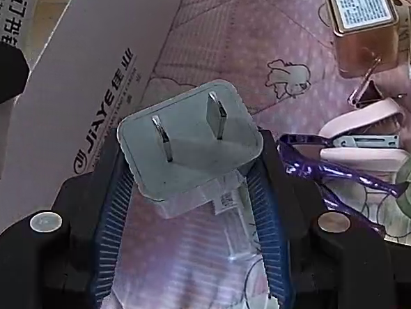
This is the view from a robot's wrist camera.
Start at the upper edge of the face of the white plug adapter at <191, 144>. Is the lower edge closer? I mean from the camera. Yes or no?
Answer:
yes
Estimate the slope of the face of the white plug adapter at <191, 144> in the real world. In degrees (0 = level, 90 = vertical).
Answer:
19°
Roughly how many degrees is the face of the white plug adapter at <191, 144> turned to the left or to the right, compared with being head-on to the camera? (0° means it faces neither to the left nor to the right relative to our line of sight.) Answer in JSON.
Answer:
{"direction": "left", "degrees": 4}
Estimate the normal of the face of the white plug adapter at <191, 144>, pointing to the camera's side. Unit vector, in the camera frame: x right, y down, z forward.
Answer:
[-0.03, -0.27, -0.96]
